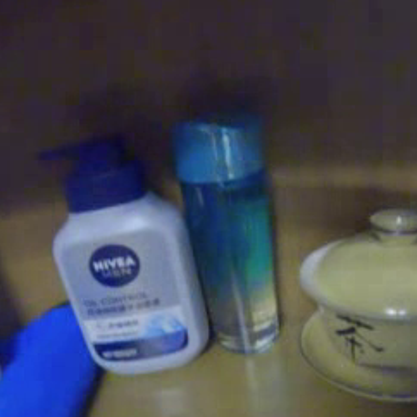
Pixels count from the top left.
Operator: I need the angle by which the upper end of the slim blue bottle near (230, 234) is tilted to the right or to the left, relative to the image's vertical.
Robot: To the left by 8 degrees.
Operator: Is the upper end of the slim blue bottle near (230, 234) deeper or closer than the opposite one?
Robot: Closer.
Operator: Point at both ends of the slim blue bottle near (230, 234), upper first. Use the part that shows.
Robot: (216, 118) and (248, 353)
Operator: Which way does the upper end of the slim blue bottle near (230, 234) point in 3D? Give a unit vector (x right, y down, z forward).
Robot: (-0.14, -0.92, -0.36)
